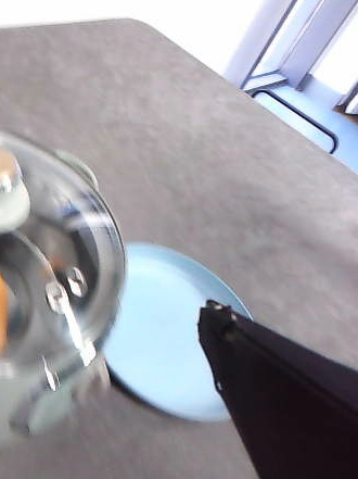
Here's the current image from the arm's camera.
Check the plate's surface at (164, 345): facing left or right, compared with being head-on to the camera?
Right
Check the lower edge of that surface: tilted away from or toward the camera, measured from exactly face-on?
Toward the camera
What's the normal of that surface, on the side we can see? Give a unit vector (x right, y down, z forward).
x=0.43, y=-0.67, z=-0.61
